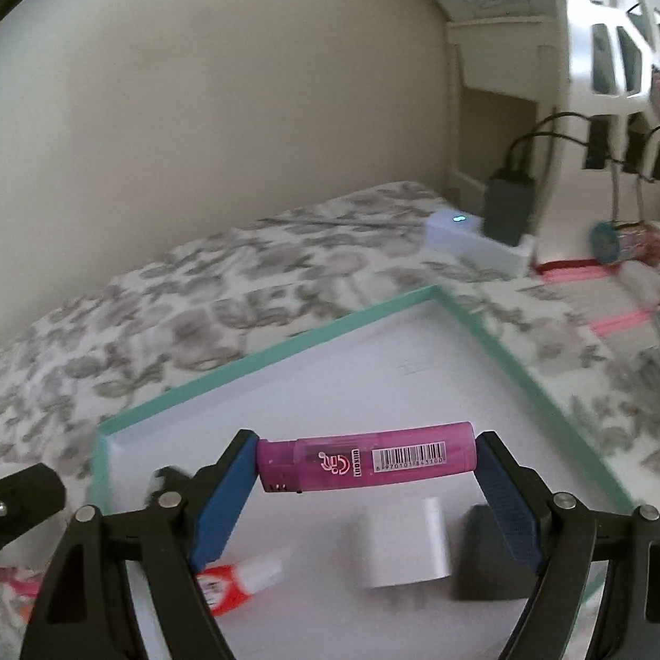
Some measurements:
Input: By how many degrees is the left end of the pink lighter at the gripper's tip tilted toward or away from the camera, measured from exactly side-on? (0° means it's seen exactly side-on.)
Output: 1° away.
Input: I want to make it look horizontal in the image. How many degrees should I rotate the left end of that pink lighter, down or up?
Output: Turn it 6° up.
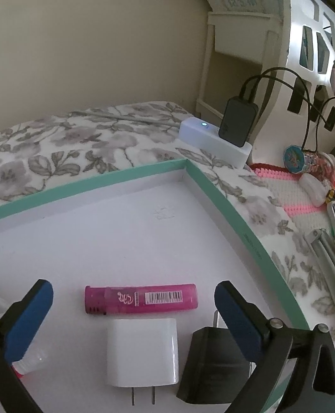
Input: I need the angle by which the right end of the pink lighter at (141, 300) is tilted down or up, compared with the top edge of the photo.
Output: 2° up.
